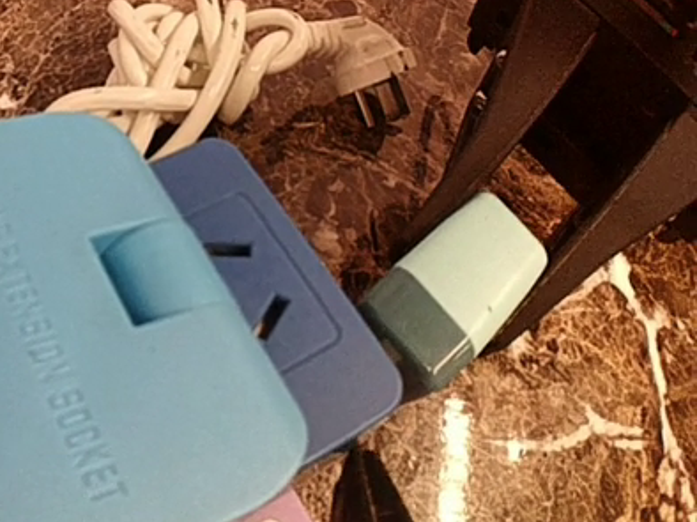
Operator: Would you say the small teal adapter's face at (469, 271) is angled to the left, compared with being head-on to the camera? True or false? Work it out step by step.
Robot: Normal (right, down, forward): [0.24, -0.38, -0.89]
Result: false
